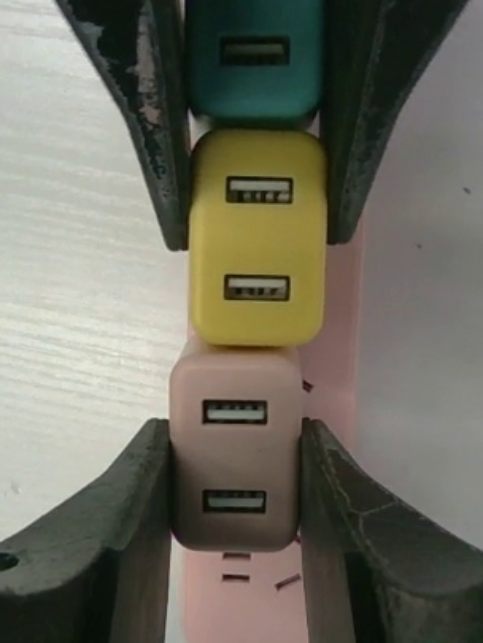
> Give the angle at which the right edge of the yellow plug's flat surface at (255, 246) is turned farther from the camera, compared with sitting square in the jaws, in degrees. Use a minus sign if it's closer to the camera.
1
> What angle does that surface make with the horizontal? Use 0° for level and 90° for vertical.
3 deg
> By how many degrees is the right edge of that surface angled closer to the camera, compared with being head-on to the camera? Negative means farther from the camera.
-2
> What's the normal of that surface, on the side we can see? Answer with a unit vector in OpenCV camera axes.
x=0.01, y=0.11, z=-0.99
